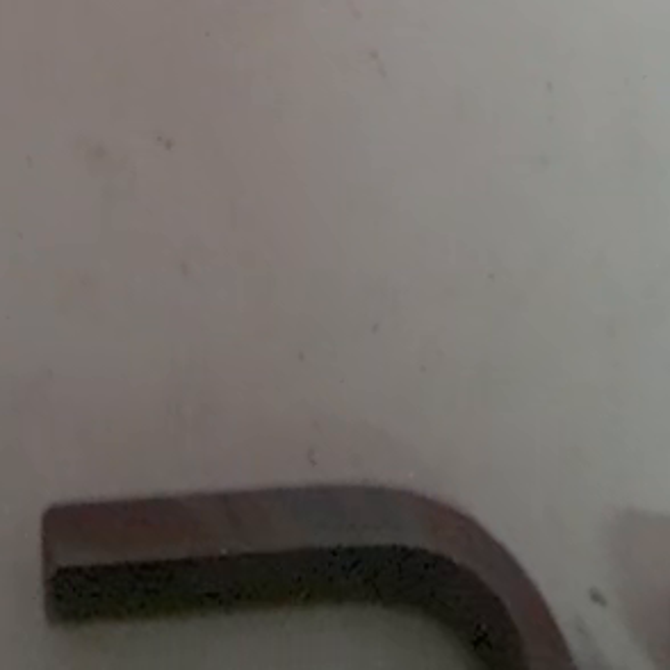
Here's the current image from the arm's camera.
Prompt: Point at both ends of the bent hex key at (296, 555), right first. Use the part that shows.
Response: (557, 554) and (42, 556)

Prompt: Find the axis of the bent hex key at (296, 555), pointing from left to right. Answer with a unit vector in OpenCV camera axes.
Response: [0.99, -0.05, 0.13]

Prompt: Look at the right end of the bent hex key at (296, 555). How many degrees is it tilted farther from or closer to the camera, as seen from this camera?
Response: 6° farther

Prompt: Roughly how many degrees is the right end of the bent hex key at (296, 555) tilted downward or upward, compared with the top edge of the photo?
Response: 0°

